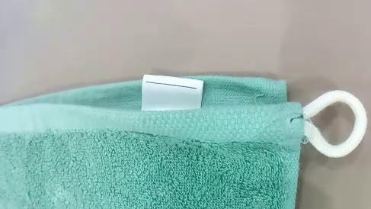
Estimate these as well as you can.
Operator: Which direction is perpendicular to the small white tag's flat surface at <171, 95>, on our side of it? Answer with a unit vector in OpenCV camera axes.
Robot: (-0.37, -0.06, -0.93)
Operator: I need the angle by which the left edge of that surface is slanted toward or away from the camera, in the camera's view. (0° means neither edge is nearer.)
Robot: 25° away.
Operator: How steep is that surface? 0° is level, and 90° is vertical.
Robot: 8°.
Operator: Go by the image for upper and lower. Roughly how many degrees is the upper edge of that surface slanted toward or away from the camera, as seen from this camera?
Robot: 5° away.
